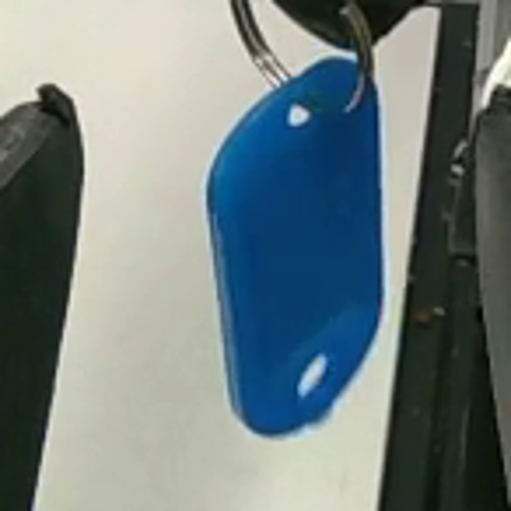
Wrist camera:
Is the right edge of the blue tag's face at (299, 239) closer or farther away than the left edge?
farther away
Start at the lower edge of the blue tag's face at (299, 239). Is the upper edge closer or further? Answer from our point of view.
closer
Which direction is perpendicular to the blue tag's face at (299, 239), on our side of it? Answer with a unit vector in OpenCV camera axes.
(0.38, 0.44, -0.81)
